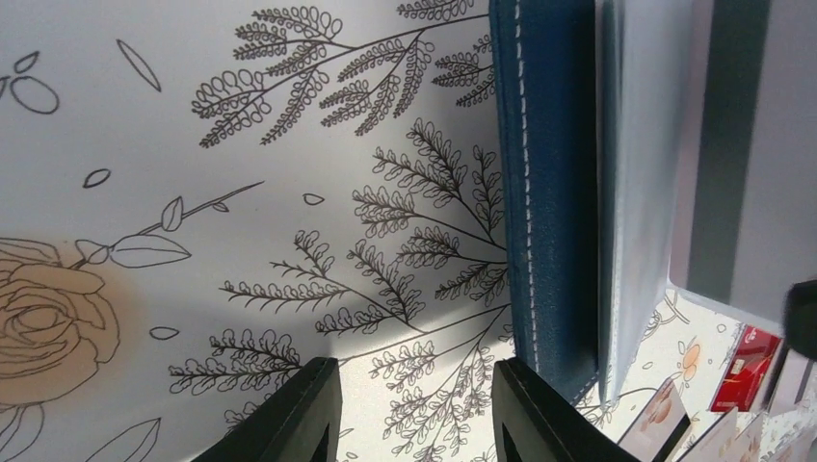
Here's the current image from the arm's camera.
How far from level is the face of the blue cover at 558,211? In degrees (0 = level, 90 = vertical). 3°
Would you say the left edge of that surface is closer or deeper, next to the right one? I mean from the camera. closer
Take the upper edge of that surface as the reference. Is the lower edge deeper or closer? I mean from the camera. deeper
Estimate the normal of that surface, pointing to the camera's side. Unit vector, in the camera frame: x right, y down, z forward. x=0.47, y=0.31, z=-0.83
